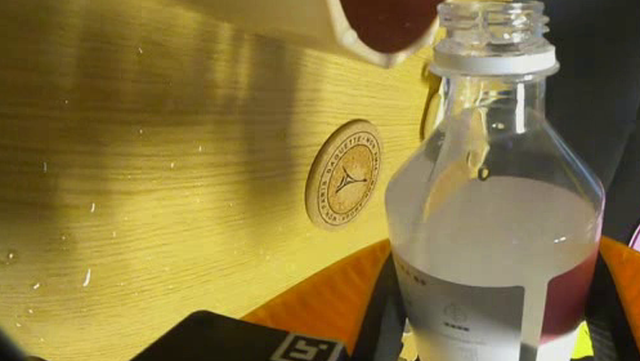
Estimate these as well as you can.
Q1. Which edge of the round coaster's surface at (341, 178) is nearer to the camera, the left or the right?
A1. Left.

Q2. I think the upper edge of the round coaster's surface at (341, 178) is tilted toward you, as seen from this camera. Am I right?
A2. Yes.

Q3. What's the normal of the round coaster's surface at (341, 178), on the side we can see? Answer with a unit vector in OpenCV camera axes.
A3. x=0.76, y=0.28, z=-0.59

